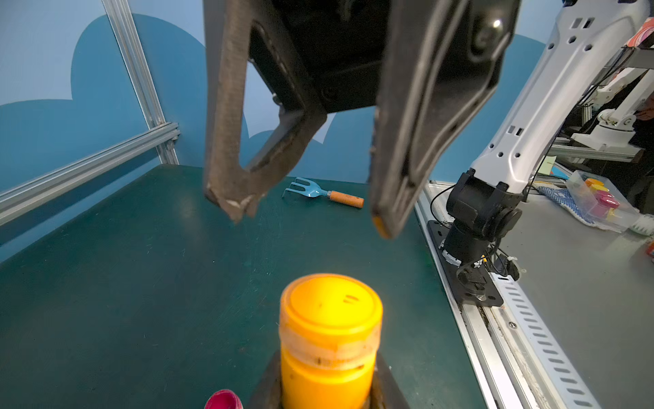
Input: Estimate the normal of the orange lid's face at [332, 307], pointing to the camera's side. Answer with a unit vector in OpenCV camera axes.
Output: [0.06, -0.92, -0.39]
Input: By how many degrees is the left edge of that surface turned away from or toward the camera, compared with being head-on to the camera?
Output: 6° toward the camera
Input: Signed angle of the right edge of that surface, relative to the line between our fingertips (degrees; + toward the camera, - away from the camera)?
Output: -3
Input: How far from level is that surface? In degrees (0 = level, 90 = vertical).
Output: 10°
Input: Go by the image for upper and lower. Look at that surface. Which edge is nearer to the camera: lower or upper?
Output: The lower edge
